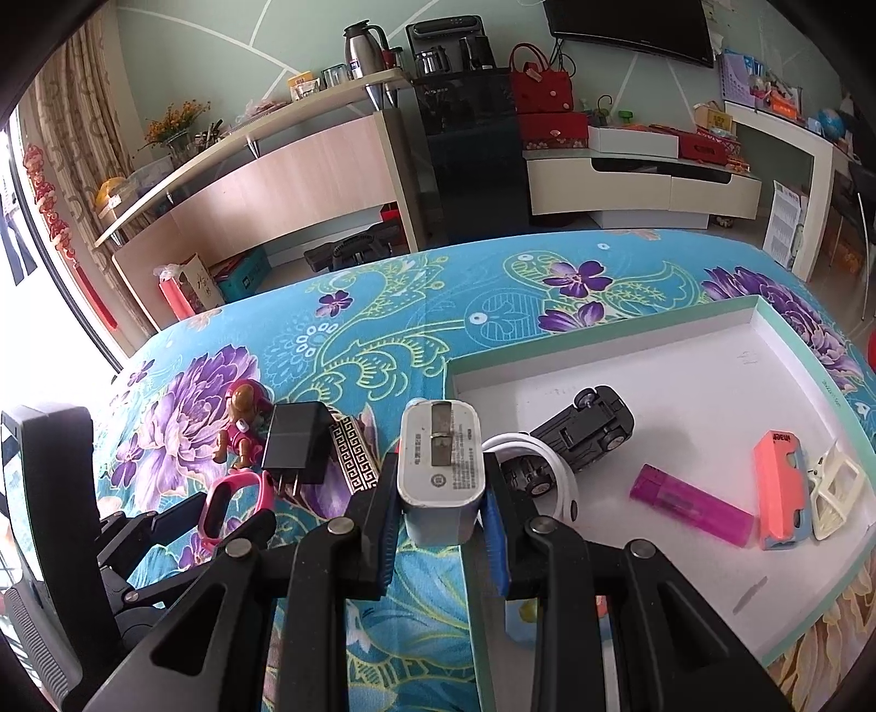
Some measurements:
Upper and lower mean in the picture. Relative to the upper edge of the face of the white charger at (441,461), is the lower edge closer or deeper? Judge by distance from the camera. Closer
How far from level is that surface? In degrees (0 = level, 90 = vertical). 13°
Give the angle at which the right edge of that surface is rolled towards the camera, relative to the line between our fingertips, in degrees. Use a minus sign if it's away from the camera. 0
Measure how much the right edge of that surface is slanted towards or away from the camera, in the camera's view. Away from the camera by 1°
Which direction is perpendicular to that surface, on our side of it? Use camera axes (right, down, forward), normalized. (0.01, -0.73, -0.68)
